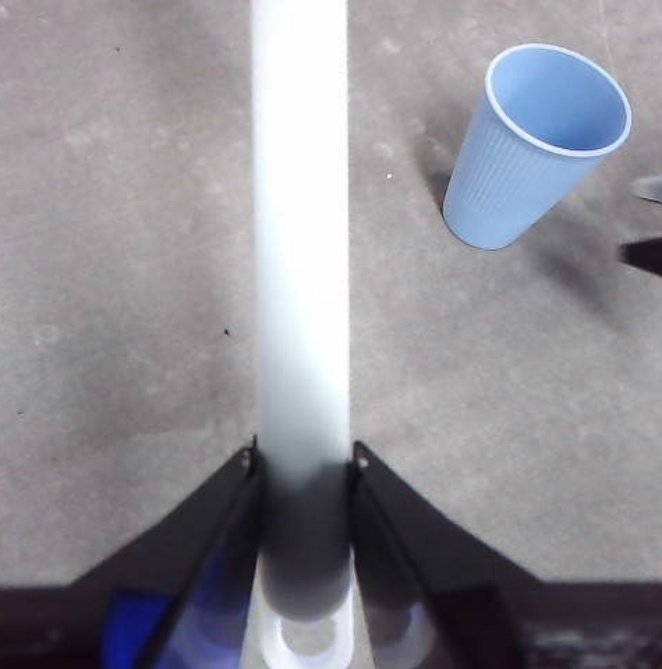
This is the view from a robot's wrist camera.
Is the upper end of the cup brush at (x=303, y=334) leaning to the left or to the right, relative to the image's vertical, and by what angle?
0°
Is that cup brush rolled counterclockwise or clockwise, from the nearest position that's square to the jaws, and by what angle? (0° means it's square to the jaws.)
0°
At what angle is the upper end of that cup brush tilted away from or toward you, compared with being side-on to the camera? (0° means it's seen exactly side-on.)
toward me by 3°
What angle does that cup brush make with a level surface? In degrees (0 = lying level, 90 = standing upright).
30°
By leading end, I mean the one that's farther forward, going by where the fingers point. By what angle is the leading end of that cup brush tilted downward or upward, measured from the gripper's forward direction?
upward by 72°
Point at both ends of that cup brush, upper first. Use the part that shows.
(x=301, y=0) and (x=305, y=668)
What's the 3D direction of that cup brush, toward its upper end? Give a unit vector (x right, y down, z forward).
[0.00, -1.00, -0.05]
